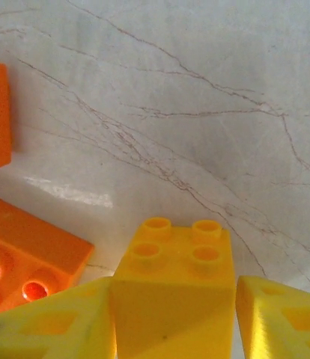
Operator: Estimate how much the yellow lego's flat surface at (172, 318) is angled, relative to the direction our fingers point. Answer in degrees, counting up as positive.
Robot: 11
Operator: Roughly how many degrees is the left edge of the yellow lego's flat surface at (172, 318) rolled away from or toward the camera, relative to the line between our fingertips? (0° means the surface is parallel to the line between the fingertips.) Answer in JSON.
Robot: {"direction": "away", "degrees": 5}
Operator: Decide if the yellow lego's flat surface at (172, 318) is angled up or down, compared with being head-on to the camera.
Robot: Down
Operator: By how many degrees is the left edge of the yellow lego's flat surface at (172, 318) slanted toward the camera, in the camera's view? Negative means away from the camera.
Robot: -7
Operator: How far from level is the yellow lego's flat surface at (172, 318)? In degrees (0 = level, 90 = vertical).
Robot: 4 degrees
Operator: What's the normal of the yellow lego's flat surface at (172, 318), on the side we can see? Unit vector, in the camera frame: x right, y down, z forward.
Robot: x=-0.15, y=0.25, z=-0.96
